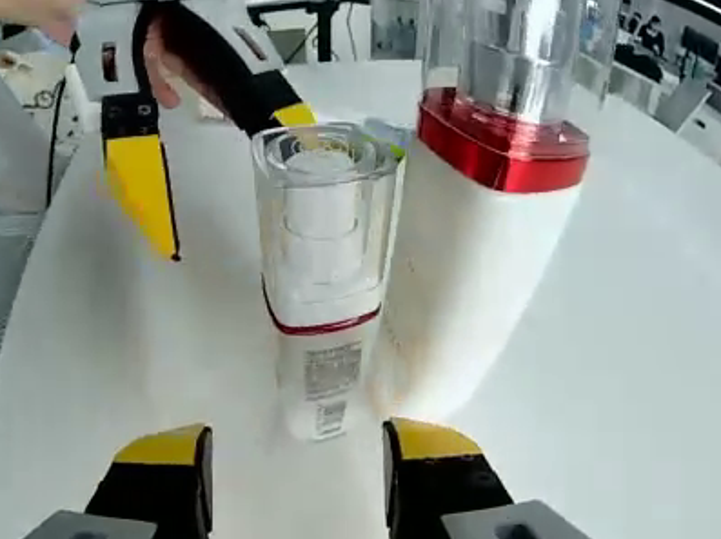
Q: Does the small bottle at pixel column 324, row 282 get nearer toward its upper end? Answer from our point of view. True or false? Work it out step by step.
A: Ends: upper column 326, row 124; lower column 319, row 440
Axis, lower to upper (right, down, forward): (0.07, -0.80, -0.60)
Result: True.
